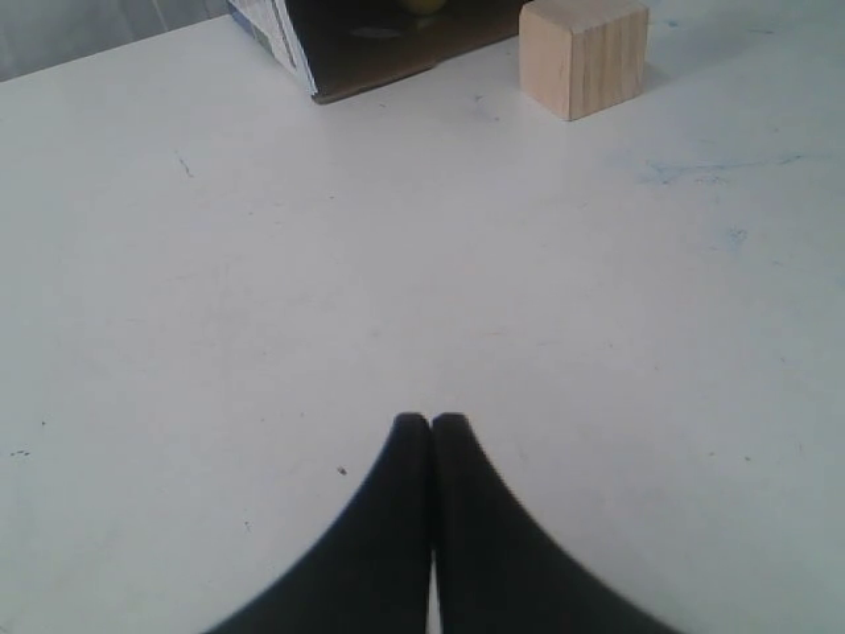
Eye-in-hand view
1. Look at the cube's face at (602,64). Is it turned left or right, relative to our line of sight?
right
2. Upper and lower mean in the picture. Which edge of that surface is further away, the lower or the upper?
lower
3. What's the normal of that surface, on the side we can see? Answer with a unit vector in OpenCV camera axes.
(0.41, 0.62, -0.67)
